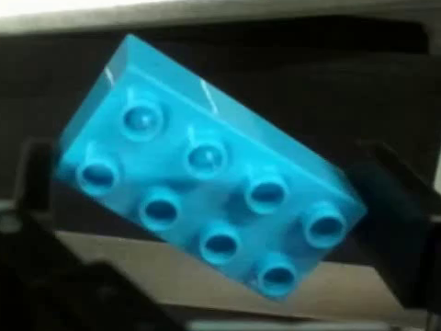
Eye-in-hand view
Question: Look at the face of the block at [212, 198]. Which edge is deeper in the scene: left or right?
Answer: Right.

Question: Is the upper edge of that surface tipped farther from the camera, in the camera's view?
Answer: No.

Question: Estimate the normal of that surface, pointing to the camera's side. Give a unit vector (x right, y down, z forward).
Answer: [0.15, 0.40, -0.90]

